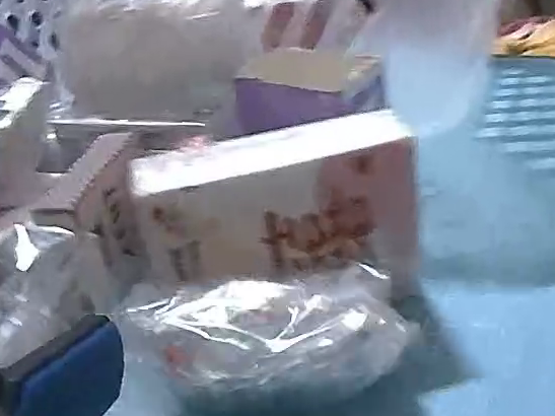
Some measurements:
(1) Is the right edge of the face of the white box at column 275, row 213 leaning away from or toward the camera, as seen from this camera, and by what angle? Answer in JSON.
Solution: {"direction": "away", "degrees": 7}
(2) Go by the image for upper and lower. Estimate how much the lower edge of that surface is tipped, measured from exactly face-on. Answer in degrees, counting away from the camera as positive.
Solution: 21
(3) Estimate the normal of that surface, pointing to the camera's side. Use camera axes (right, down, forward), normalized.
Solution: [0.12, 0.35, -0.93]
